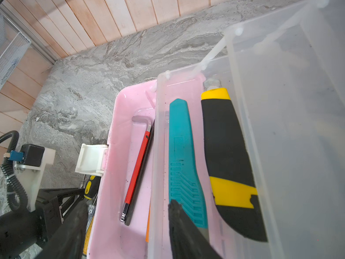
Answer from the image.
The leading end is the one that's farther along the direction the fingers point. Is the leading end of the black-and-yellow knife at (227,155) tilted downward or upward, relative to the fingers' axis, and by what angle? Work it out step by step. Ends: upper (212,89); lower (245,238)
Axis, lower to upper (right, down, forward): (-0.03, -0.87, 0.48)
Fingers: (-0.28, -0.47, 0.83)
Result: 34° up
